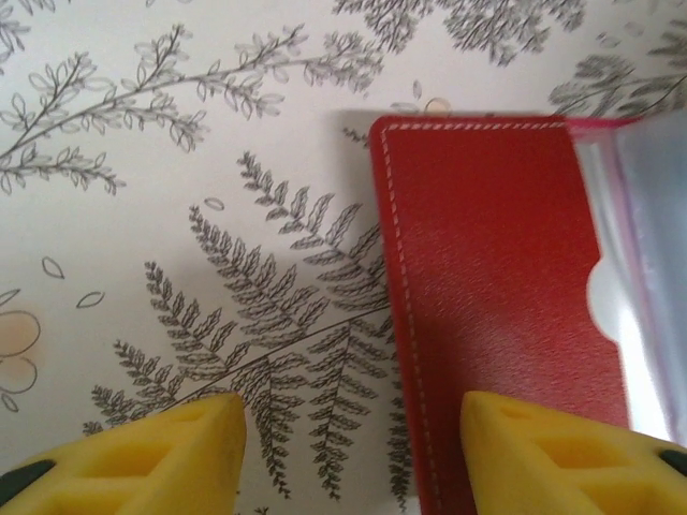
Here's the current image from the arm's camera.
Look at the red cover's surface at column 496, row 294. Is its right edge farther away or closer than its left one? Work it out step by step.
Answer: Normal (right, down, forward): x=0.10, y=-0.16, z=-0.98
Result: Farther away
